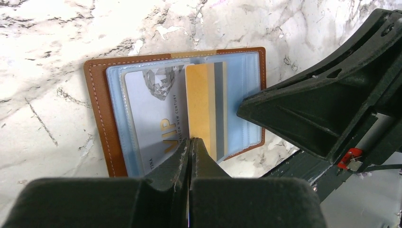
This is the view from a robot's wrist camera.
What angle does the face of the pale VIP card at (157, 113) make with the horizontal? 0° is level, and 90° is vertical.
1°.
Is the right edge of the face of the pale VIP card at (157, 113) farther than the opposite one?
Yes.
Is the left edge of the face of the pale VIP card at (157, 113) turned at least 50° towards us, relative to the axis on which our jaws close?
No.
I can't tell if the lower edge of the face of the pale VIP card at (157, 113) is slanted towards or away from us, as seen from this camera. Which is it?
Away from us.
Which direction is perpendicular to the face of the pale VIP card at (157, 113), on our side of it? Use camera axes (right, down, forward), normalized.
(0.54, 0.15, -0.83)
